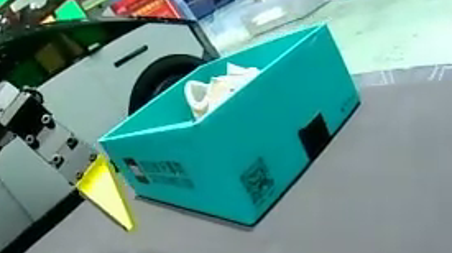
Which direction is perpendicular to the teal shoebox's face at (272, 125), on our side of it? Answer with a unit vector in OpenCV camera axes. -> [0.59, -0.06, -0.80]
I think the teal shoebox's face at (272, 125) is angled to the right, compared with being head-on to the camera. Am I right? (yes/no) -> yes
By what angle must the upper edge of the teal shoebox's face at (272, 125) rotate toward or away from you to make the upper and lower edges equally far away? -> turn it toward me by 4 degrees
